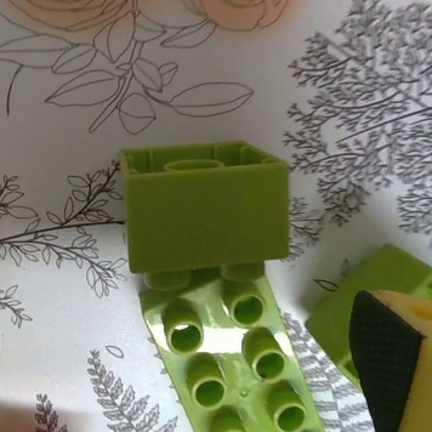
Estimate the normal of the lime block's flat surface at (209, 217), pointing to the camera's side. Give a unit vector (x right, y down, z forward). x=0.25, y=0.30, z=-0.92
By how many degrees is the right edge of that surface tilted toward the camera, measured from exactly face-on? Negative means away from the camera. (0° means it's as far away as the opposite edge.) -14
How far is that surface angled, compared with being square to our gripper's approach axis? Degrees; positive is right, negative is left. 9
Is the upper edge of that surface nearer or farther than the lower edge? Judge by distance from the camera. nearer
